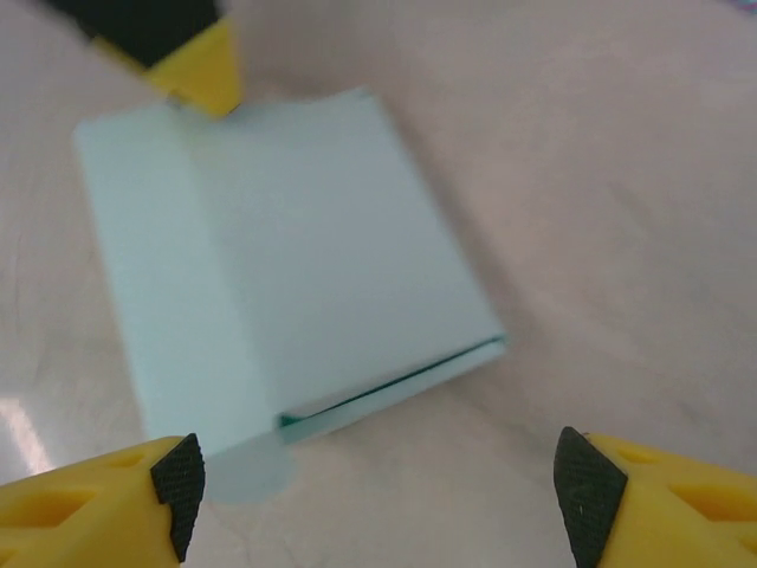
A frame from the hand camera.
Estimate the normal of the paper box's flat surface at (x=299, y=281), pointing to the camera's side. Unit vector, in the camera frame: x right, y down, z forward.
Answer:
(0.28, -0.46, -0.85)
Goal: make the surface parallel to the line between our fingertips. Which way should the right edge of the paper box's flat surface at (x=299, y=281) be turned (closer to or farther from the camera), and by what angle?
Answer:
Turn it closer to the camera by 16 degrees
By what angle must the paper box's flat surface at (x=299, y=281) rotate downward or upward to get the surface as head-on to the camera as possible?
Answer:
Turn it downward by 28 degrees
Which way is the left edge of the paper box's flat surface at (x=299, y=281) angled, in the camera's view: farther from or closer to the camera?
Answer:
Closer to the camera
